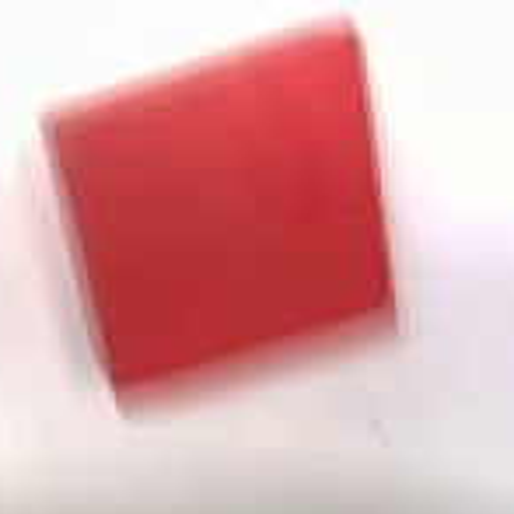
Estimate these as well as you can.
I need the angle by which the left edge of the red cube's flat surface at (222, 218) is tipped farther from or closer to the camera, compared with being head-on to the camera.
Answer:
9° closer
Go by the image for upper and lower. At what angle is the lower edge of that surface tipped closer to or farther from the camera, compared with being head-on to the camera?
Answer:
3° farther
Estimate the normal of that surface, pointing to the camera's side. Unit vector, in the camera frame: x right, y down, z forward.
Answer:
[0.18, 0.07, -0.98]
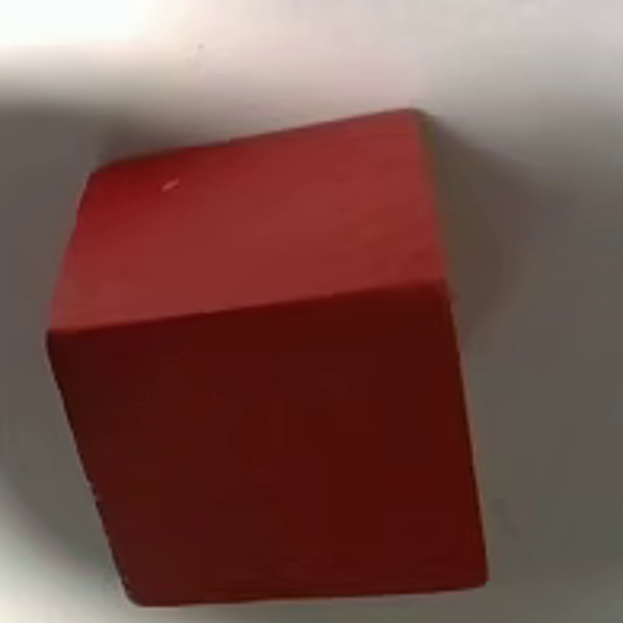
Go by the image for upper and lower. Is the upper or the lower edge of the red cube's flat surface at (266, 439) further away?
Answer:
Lower
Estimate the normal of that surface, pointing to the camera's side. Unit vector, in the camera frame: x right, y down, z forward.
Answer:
[0.06, 0.50, -0.86]
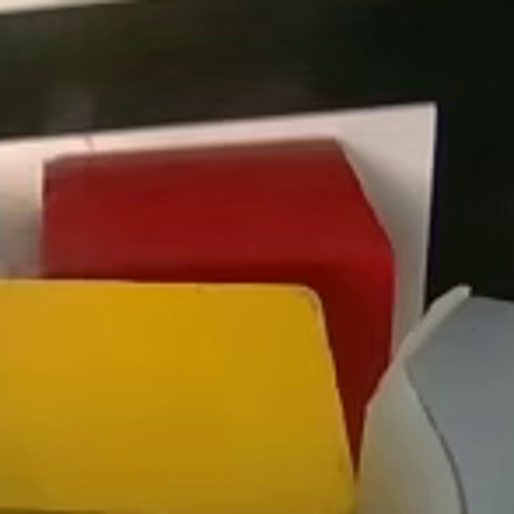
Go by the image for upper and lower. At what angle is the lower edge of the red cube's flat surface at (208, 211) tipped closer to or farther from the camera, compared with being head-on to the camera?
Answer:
70° closer
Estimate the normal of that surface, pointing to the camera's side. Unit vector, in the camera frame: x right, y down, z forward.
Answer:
[0.01, -0.93, -0.38]
